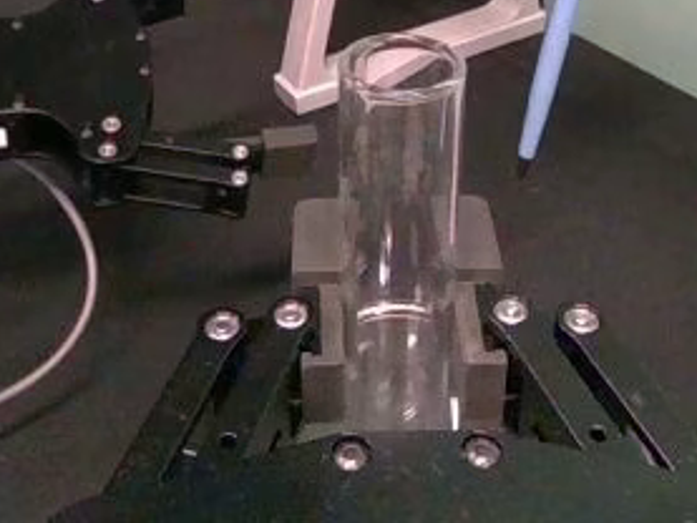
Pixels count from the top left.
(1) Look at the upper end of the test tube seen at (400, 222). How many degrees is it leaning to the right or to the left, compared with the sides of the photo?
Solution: 0°
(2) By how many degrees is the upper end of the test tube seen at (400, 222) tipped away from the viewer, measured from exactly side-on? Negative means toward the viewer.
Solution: -33
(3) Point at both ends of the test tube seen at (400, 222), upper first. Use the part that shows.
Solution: (400, 33) and (400, 430)
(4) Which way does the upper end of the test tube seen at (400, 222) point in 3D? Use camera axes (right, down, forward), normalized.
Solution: [-0.01, -0.83, -0.56]
